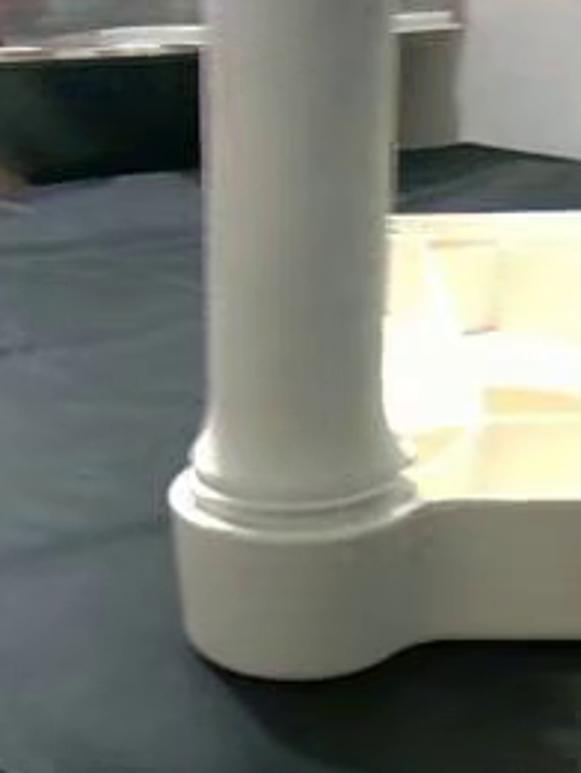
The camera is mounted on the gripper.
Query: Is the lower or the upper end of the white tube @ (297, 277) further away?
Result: lower
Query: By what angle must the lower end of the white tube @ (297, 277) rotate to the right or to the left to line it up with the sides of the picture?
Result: turn it 3 degrees right
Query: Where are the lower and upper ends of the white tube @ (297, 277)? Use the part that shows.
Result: (286, 520) and (309, 0)
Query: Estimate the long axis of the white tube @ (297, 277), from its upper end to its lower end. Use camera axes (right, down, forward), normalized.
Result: (-0.04, 0.95, 0.30)
